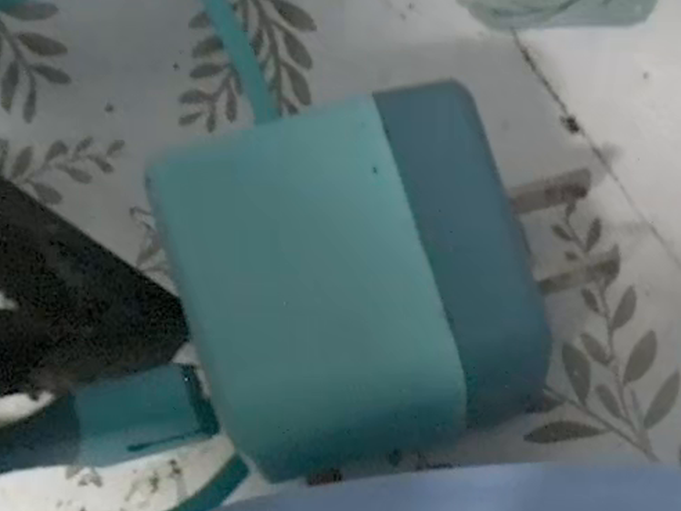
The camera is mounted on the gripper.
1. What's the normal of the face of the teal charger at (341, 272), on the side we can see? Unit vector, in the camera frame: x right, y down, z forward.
(-0.24, -0.36, -0.90)
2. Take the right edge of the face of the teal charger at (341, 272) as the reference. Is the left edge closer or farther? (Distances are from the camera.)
farther
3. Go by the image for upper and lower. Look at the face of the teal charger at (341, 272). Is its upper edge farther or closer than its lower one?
farther
